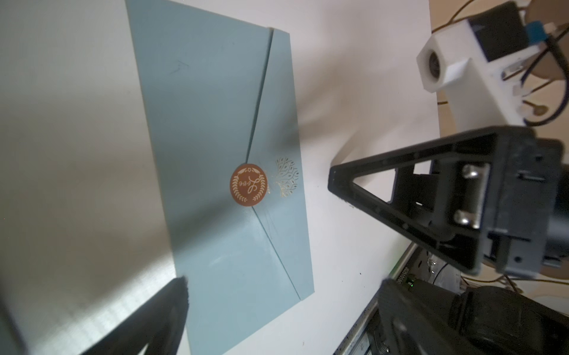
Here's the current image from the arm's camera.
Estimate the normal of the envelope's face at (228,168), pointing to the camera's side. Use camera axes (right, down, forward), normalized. [0.59, 0.06, -0.80]
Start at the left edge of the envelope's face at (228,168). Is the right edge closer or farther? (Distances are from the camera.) Farther.
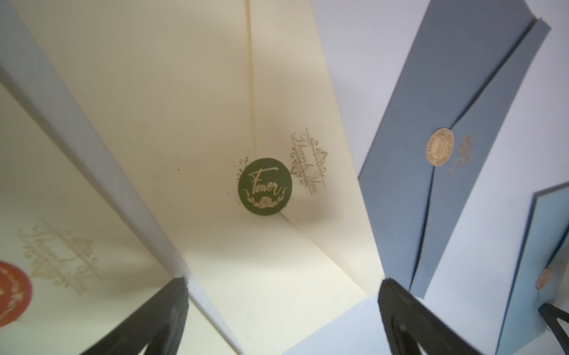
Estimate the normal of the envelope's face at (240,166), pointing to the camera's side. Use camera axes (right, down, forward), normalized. [0.28, 0.25, -0.93]
